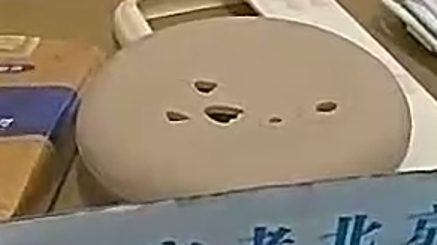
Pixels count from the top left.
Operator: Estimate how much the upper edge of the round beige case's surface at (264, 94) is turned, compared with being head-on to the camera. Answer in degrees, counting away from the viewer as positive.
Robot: 56
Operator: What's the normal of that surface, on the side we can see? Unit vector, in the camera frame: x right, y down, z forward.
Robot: x=0.04, y=-0.81, z=-0.58
